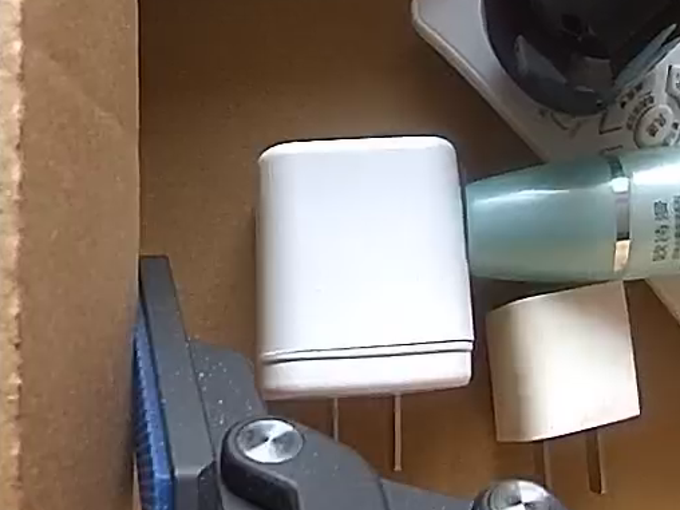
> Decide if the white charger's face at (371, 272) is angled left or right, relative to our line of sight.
Right
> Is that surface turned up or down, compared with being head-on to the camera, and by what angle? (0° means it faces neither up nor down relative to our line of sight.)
Up by 11 degrees
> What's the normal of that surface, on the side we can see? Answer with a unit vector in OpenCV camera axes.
(0.14, -0.21, -0.97)
